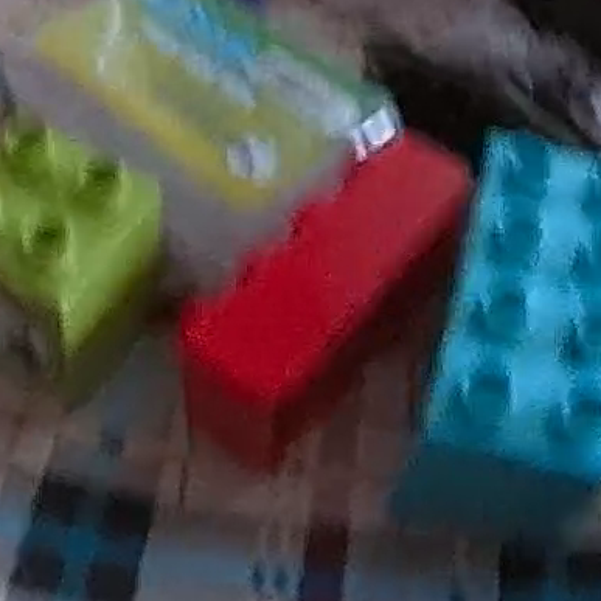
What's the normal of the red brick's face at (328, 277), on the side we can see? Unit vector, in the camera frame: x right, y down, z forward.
[0.07, -0.54, -0.84]

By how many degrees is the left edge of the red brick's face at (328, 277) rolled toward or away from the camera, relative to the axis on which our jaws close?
0 degrees

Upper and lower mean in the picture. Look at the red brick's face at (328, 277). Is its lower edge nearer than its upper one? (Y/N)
Y

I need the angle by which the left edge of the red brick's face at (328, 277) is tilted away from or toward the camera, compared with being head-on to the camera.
6 degrees toward the camera

